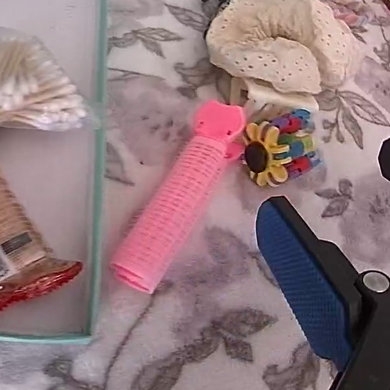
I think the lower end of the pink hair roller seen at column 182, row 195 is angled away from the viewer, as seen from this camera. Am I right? No.
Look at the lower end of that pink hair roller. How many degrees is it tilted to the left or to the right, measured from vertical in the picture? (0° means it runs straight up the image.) 30° left.
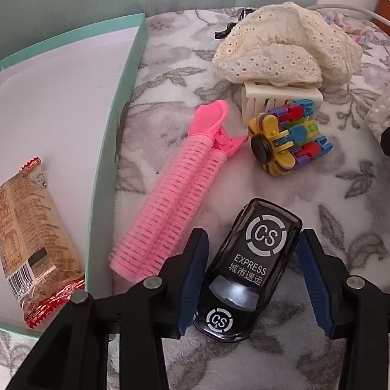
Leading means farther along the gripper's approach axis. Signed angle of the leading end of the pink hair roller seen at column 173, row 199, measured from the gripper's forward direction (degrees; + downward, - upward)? -41
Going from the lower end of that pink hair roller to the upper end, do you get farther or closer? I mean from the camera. Farther.
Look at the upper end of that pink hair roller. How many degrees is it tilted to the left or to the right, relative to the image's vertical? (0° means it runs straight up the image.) 31° right.
